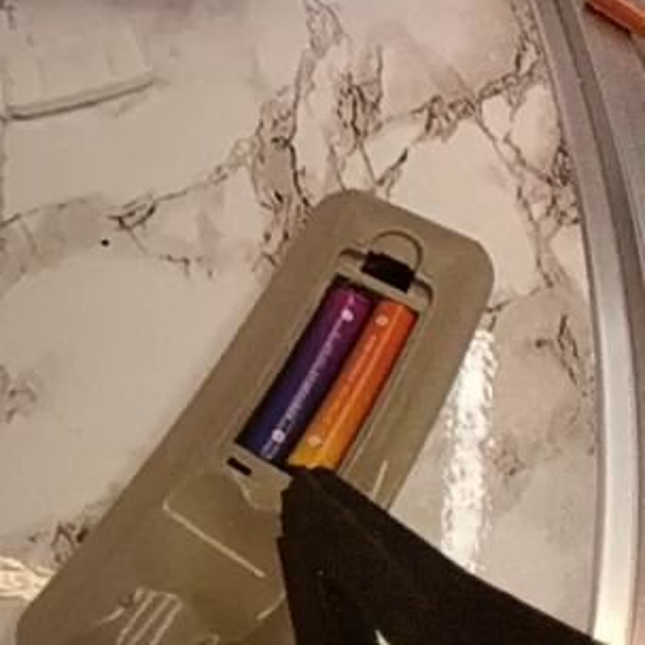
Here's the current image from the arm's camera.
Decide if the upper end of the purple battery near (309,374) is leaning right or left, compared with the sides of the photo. right
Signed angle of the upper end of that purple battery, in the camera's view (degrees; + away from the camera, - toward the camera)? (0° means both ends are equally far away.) 24
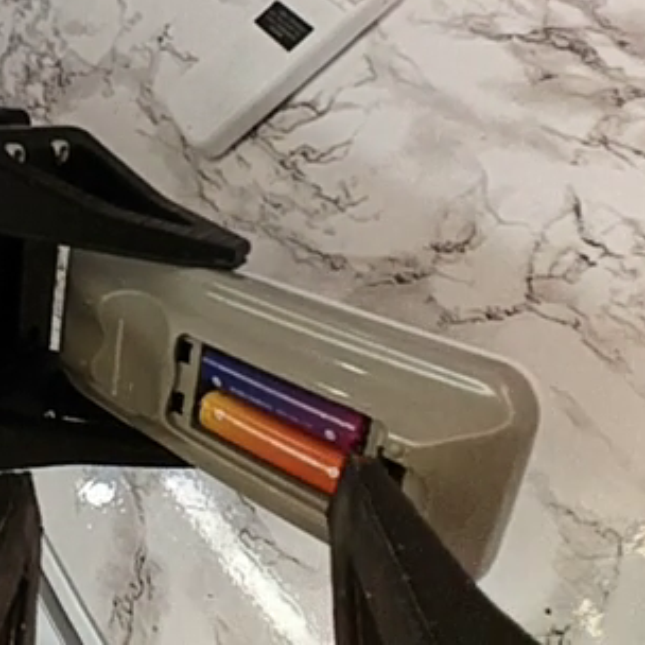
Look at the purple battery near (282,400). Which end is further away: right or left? the left end
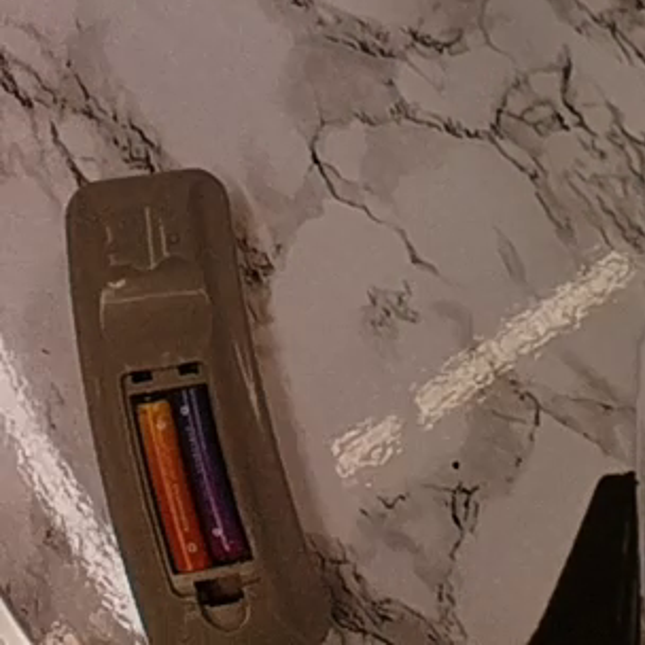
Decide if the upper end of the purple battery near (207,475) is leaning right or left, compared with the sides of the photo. left
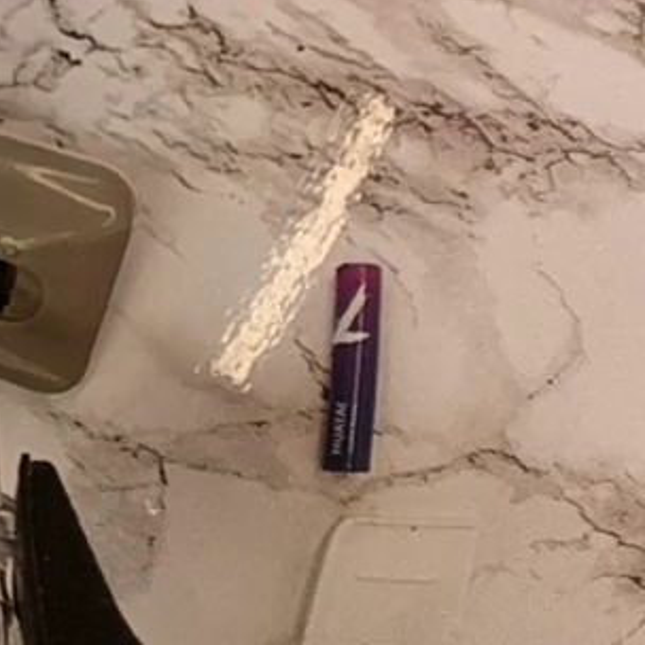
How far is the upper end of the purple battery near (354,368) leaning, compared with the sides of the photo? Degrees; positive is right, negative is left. 4
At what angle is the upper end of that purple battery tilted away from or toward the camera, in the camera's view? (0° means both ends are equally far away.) away from the camera by 3°
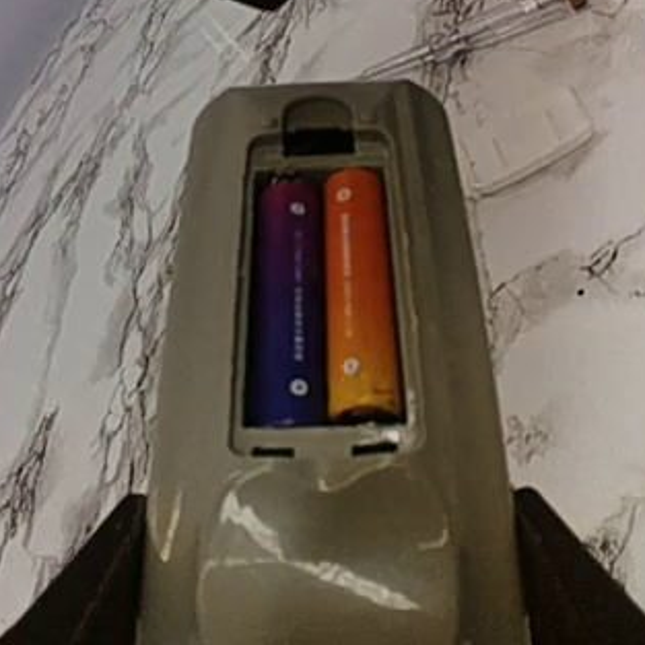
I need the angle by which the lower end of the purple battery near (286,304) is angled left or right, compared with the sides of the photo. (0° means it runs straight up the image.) left by 2°
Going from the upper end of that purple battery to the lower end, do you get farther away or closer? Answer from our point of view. closer
